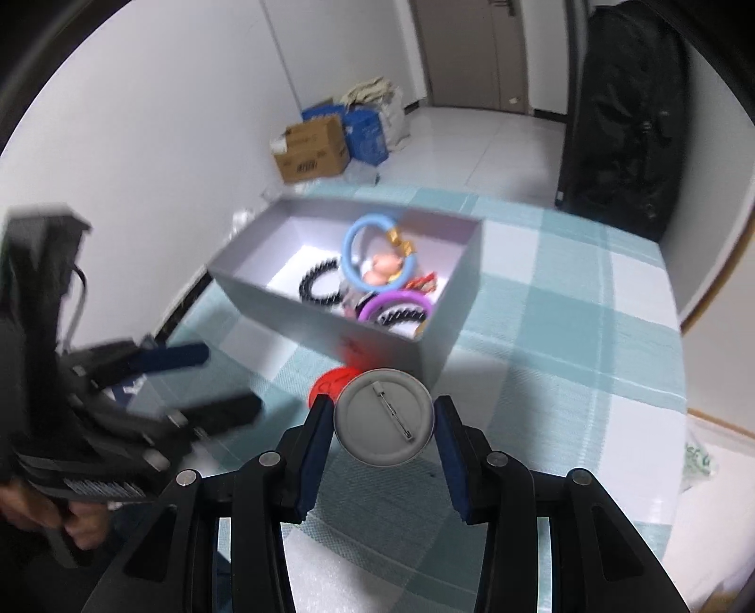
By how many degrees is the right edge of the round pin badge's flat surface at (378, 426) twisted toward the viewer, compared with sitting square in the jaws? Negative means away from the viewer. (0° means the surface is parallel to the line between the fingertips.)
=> 5
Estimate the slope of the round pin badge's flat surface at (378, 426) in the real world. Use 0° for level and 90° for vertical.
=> 9 degrees
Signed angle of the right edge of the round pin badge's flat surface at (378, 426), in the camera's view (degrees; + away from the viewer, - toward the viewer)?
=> -6
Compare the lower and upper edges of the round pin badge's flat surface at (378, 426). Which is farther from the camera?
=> upper
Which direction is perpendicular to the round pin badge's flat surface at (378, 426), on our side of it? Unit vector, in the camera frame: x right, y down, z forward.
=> [-0.11, -0.55, -0.83]
